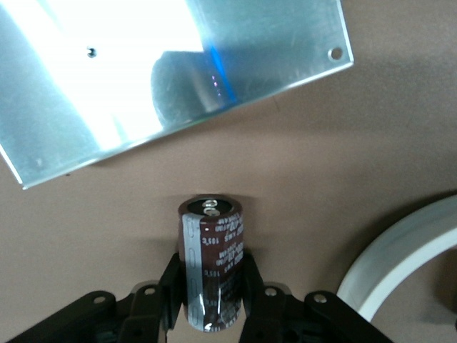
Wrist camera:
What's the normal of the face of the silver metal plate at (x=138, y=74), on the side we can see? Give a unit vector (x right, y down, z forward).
x=-0.07, y=0.30, z=-0.95

